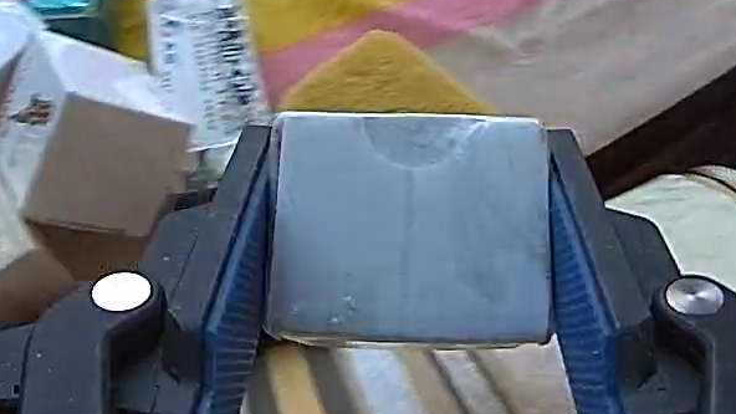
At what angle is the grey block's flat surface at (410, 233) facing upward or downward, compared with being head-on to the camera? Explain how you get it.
Normal (right, down, forward): (-0.04, -0.16, -0.99)
Result: 7° up

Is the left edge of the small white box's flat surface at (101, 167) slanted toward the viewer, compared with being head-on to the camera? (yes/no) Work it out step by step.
Normal (right, down, forward): (0.59, 0.49, -0.64)
Result: Yes

